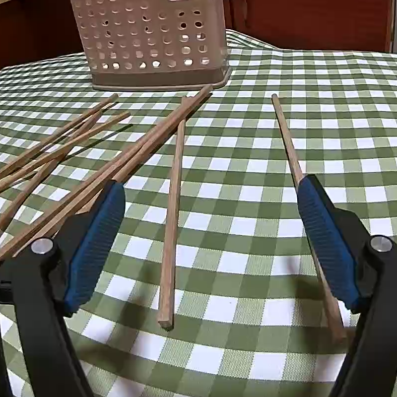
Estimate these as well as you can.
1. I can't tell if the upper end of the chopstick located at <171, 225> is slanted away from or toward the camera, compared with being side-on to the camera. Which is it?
away
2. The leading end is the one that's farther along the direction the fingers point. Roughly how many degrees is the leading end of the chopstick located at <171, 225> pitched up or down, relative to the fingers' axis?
up by 13°
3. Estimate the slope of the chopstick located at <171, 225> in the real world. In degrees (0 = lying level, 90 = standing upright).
2°
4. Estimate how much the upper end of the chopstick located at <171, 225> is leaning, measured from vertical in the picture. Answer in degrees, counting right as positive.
5
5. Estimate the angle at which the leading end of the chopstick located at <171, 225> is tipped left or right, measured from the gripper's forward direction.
left by 1°
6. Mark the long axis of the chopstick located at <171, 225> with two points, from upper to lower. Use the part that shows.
<181, 119> and <163, 329>
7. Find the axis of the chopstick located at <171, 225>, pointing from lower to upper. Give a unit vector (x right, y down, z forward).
[0.00, -0.70, 0.71]
